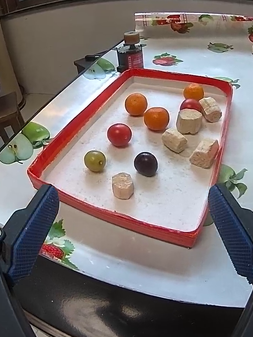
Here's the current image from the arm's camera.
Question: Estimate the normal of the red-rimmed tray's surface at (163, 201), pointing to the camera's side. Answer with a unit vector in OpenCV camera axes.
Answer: [-0.10, -0.67, -0.74]

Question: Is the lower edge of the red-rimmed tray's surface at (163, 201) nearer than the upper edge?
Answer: Yes.

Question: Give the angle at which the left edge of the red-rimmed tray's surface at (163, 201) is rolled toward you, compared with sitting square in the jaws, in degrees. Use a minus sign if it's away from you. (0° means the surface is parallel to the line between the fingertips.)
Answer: -5

